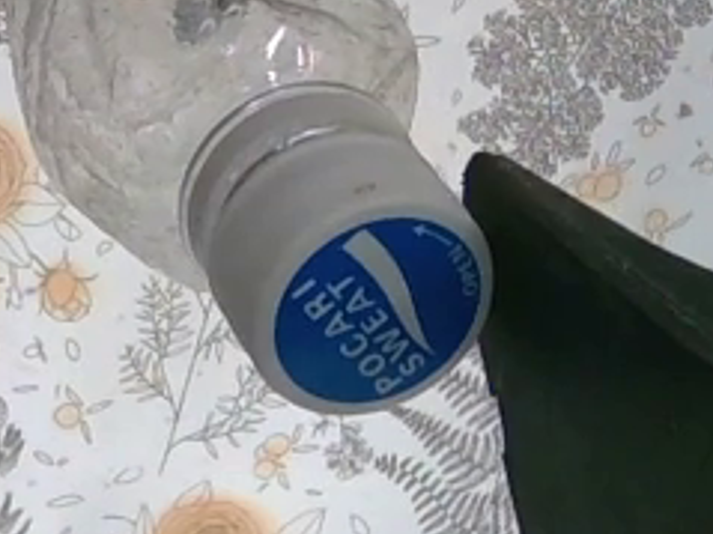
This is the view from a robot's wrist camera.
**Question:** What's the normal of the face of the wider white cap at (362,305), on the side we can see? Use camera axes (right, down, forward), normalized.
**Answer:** [0.29, 0.54, -0.79]

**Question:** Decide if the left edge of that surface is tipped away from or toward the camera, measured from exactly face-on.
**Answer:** toward

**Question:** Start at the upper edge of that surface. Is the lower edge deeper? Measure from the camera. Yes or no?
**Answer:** yes

